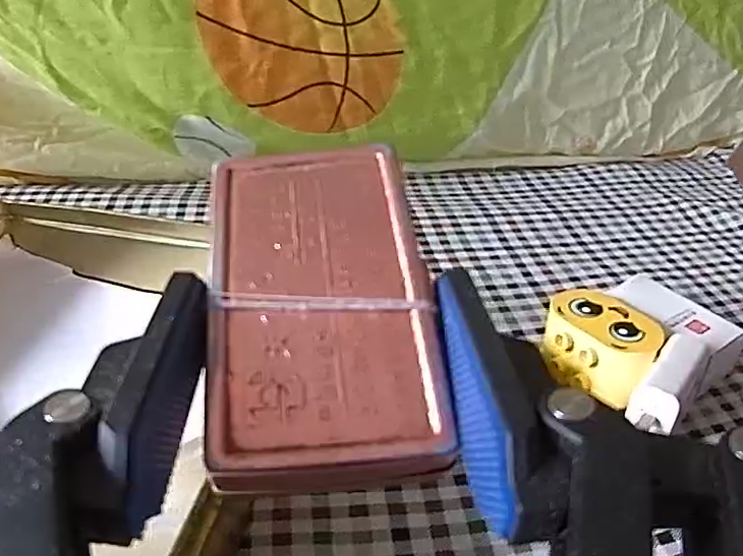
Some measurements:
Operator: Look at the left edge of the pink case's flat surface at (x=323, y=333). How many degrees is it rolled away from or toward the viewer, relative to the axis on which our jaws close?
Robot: 2° away
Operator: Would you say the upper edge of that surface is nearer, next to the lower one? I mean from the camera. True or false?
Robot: false
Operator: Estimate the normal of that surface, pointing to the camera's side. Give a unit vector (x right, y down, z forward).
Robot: (0.04, -0.53, -0.85)
